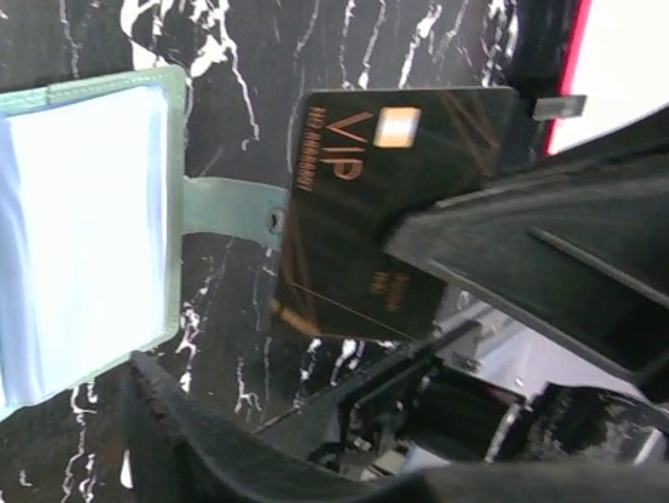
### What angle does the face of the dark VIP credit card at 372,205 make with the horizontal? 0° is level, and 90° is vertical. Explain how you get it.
Normal (right, down, forward): [0.27, 0.49, -0.83]
Up: [0.86, 0.28, -0.44]
Result: 43 degrees

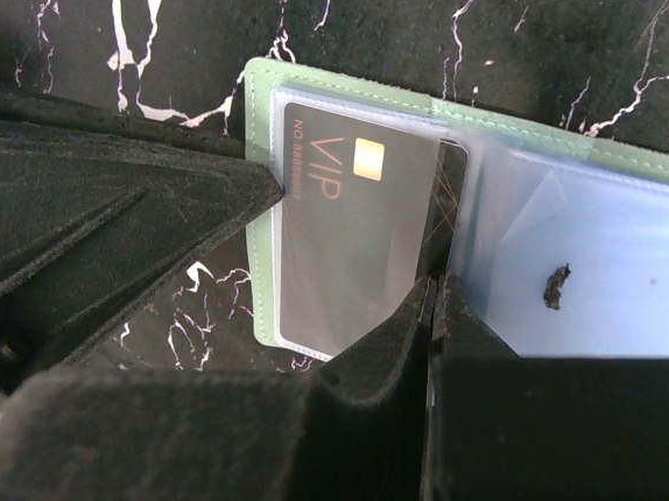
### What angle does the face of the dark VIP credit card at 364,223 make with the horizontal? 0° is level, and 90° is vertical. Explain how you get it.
Normal (right, down, forward): [-0.52, 0.42, -0.74]
Up: [-0.54, 0.42, -0.73]
Result: 2 degrees

